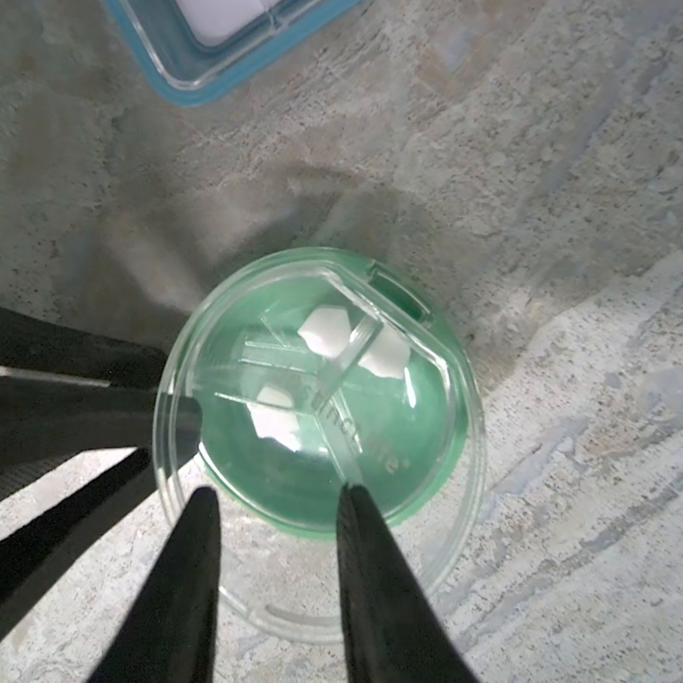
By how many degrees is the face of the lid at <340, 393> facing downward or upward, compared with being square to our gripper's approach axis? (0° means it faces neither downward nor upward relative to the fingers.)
up by 20°
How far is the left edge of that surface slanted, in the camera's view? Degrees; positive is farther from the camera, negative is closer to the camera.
4
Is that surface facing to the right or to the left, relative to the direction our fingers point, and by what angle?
left by 11°
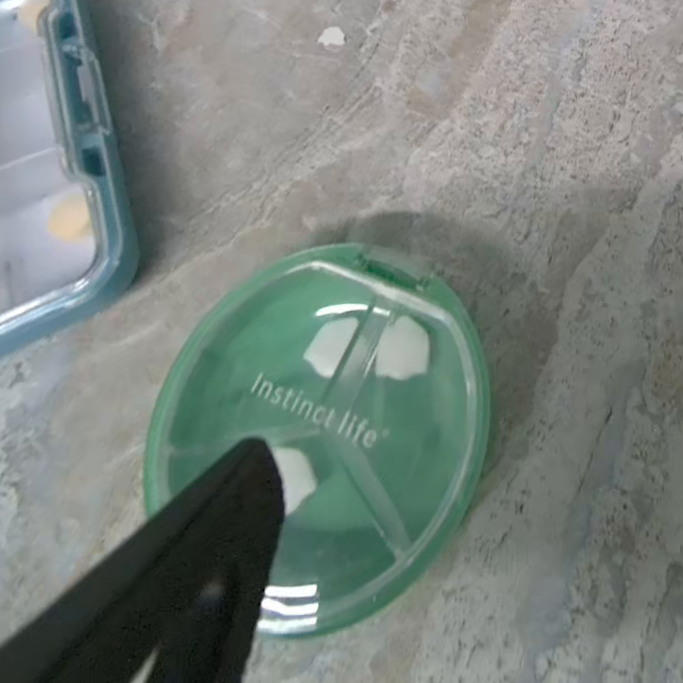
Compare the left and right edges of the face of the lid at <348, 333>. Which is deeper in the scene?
left
